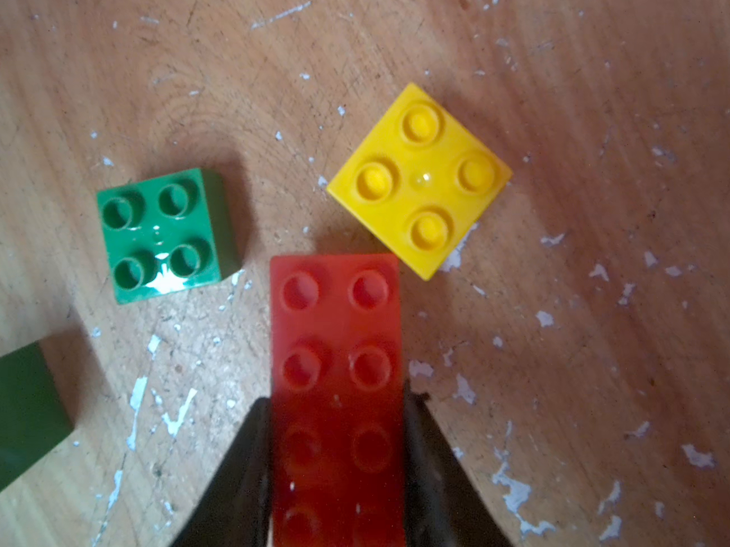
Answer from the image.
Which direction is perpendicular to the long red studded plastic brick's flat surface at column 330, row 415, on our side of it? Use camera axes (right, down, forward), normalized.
x=0.09, y=0.05, z=-0.99
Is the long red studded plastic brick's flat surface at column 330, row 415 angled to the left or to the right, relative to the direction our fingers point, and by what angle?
Right by 2°
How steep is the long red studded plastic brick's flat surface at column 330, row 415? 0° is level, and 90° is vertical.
6°
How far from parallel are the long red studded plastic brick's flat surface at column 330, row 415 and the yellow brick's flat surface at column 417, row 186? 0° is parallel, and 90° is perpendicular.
3°
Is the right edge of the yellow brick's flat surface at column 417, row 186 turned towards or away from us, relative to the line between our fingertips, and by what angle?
0°
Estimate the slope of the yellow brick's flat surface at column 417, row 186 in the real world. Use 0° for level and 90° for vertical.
4°
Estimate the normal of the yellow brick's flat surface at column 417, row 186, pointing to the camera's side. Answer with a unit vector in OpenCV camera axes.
x=0.05, y=0.09, z=-0.99
